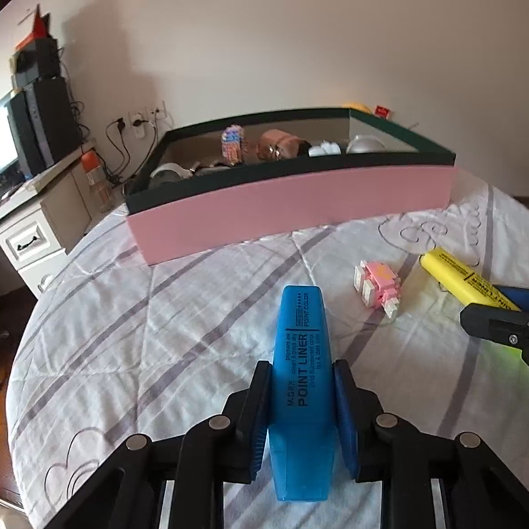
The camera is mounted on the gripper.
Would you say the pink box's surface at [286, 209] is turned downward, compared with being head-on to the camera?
yes
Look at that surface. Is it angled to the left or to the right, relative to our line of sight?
to the right
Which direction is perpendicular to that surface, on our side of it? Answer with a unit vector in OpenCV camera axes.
(0.19, 0.59, -0.78)
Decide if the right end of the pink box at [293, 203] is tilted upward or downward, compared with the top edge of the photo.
upward
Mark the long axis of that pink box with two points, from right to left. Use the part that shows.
[457, 186] and [133, 244]
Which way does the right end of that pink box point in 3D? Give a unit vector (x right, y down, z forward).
(0.97, -0.22, 0.06)
